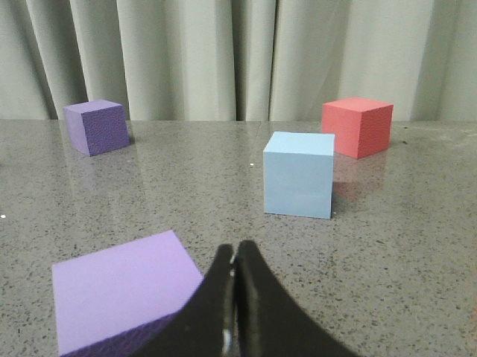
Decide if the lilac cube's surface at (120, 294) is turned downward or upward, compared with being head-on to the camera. up
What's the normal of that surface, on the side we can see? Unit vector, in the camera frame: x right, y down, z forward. [-0.03, -0.91, -0.42]
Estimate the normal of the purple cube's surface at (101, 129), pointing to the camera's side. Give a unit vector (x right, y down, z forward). [0.72, 0.24, -0.65]
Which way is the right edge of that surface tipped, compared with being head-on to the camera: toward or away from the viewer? away
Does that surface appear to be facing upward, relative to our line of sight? no
